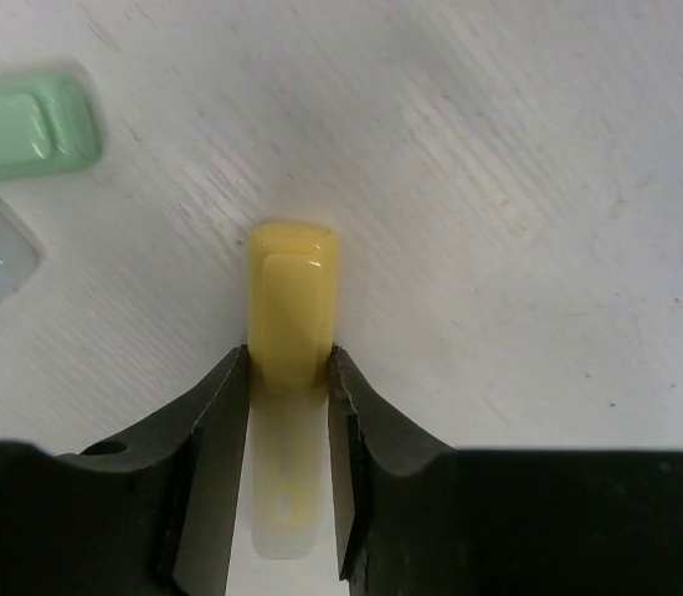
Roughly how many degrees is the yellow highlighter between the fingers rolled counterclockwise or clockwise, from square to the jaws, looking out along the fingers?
CW by 2°

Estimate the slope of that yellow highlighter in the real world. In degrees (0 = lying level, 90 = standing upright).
2°

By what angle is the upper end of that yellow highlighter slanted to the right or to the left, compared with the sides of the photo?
Right by 2°

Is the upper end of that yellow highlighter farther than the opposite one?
No

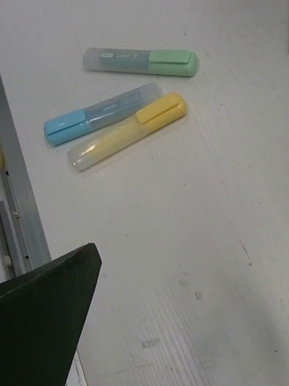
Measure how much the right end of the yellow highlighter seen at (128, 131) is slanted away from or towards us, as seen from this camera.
Towards by 6°

